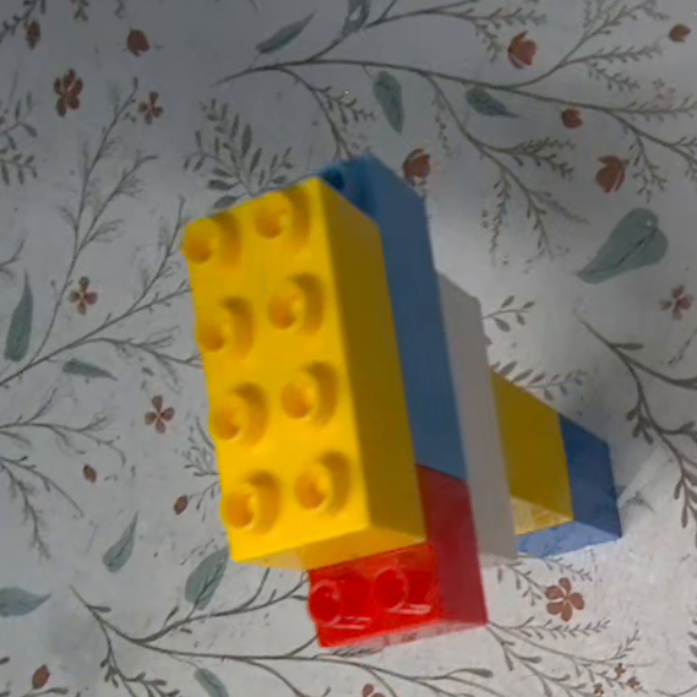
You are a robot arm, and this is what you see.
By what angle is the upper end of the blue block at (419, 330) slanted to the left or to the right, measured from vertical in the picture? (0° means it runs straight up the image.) 9 degrees to the left
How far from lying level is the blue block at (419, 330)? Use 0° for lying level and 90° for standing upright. 2 degrees
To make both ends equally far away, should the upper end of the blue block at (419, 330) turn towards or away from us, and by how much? turn it 24 degrees towards us
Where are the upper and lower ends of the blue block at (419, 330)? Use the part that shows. (390, 154) and (445, 484)
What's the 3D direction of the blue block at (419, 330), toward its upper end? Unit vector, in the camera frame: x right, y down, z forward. x=-0.09, y=-0.92, z=0.38
